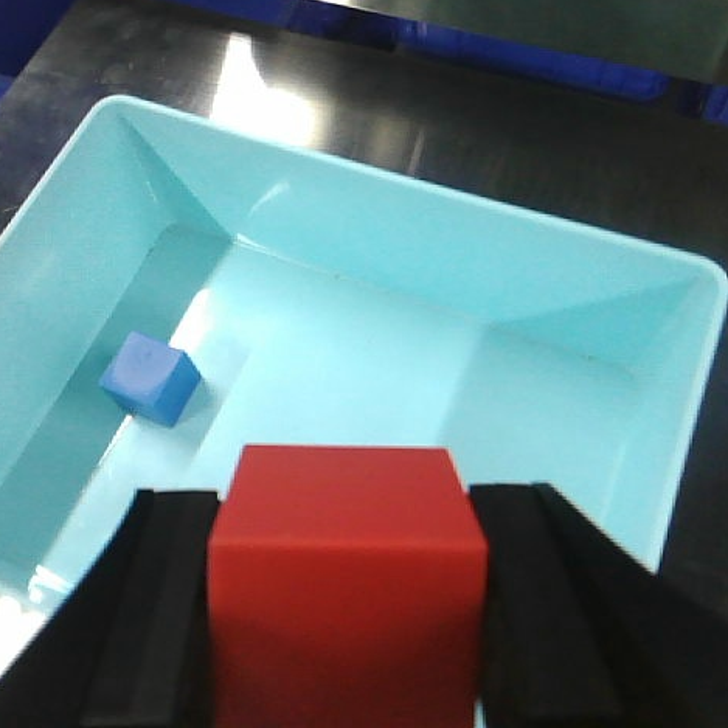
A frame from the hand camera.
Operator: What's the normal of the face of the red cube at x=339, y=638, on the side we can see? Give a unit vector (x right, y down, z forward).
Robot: [0.09, 0.33, -0.94]
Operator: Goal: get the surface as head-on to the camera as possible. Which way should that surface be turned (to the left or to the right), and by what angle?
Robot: turn it 4 degrees left
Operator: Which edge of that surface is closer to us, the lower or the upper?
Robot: upper
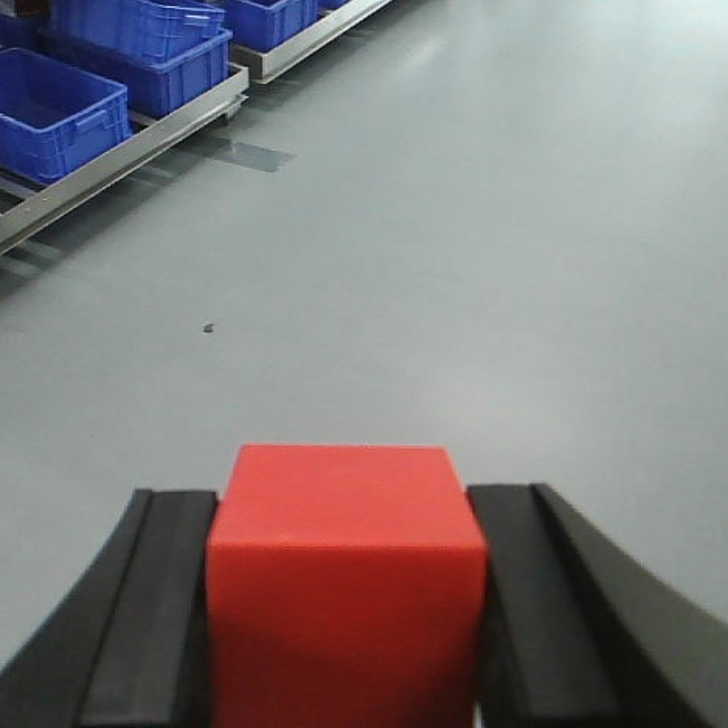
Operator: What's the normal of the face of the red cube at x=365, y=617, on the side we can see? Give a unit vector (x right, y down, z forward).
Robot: [0.01, 0.44, -0.90]
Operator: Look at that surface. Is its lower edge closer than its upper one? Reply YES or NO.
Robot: NO
